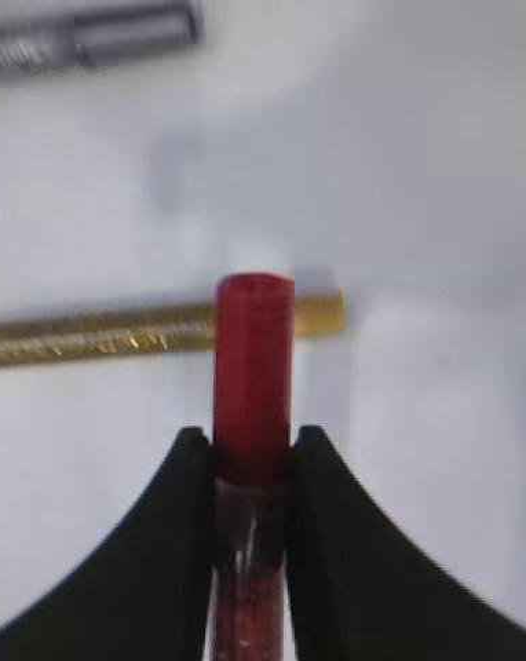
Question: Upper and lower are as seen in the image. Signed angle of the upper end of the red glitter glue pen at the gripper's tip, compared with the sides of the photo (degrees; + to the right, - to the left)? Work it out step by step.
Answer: Ends: upper column 256, row 274; lower column 247, row 660
Result: 1

